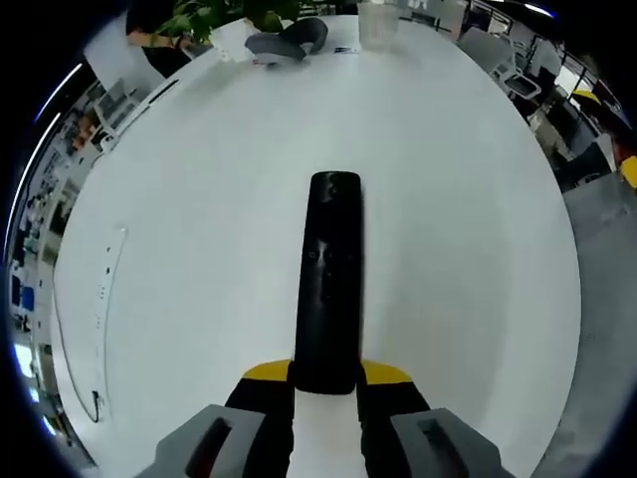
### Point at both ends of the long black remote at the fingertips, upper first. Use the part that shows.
(338,171) and (324,393)

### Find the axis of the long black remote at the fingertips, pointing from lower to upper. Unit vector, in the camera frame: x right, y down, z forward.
[0.08, -0.95, 0.31]

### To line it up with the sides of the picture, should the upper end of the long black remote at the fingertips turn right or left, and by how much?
turn it 4 degrees left

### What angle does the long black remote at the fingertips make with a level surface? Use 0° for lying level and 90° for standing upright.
3 degrees

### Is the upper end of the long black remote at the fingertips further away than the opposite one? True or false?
true

